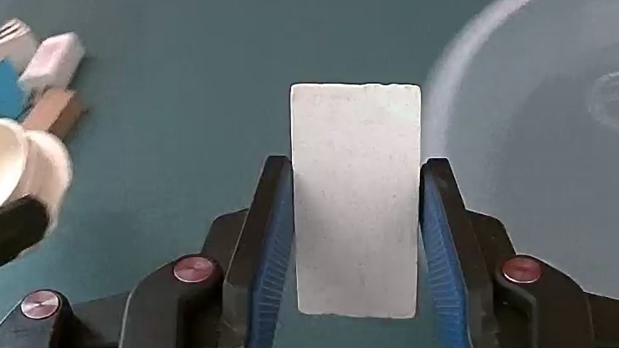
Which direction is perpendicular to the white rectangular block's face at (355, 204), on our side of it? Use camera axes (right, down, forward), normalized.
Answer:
[-0.20, 0.22, -0.96]
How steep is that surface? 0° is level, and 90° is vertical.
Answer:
48°.
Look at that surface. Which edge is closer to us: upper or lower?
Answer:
Upper.
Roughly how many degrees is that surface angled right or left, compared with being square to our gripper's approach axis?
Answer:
Left by 7°.
